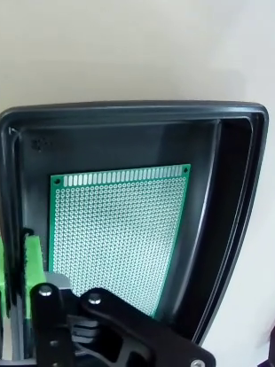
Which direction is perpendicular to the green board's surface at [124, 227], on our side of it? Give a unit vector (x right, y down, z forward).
[0.49, 0.38, -0.79]
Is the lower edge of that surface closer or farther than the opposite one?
farther
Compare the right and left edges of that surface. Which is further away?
the right edge
